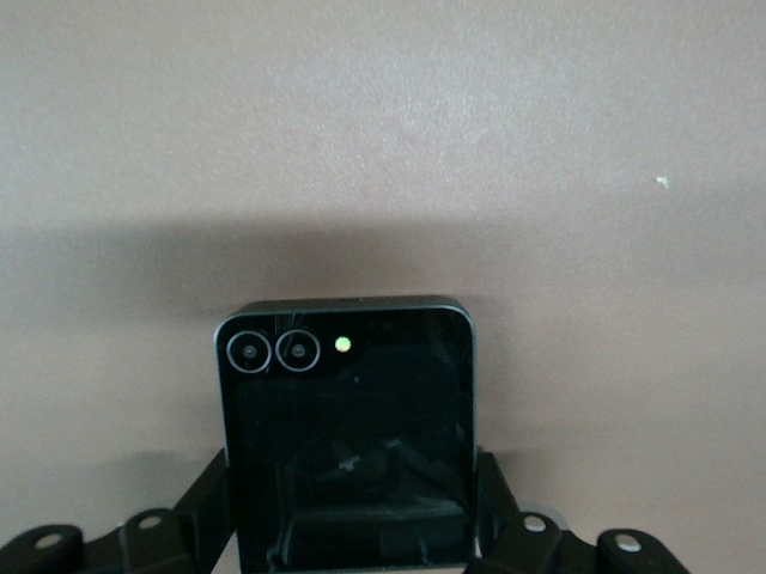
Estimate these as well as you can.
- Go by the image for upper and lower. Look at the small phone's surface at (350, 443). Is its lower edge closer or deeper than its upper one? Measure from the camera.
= Deeper
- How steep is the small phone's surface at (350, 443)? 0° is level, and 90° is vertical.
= 0 degrees
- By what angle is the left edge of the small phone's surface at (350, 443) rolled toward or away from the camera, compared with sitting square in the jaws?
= 3 degrees toward
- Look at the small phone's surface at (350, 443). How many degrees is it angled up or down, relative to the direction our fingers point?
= 6 degrees down
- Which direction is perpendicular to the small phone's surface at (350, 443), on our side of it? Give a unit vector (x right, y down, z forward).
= [0.04, 0.18, -0.98]
